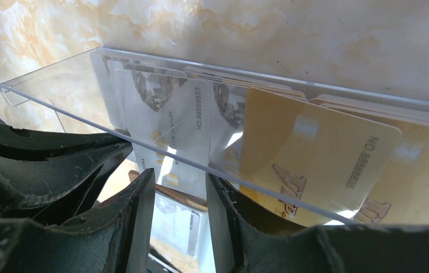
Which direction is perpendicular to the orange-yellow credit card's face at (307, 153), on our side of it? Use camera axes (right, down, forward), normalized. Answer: x=-0.47, y=0.49, z=-0.73
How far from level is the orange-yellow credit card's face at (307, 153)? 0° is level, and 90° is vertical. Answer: 3°.
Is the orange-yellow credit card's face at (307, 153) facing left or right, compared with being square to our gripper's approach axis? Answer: Left.
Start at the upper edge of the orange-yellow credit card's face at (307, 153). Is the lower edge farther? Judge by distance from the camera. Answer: Yes.
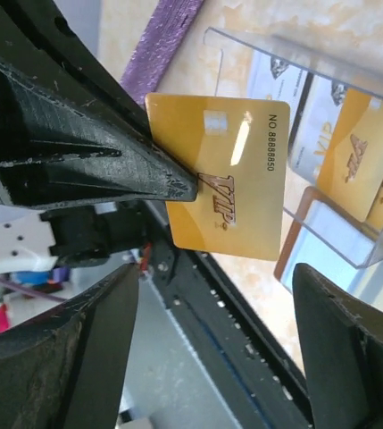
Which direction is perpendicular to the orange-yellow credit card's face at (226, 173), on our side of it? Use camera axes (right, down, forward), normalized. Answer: x=-0.25, y=0.60, z=-0.76
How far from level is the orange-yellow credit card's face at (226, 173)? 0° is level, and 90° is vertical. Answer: 45°.
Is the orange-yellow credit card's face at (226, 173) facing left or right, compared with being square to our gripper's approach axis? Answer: Left.
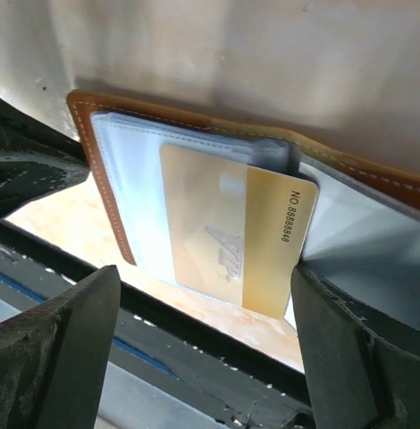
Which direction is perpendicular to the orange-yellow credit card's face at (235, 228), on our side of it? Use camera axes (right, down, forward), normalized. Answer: x=-0.41, y=0.66, z=-0.63
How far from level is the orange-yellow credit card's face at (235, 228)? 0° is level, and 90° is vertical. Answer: 1°.
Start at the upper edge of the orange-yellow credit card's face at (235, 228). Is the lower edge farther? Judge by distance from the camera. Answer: Yes.
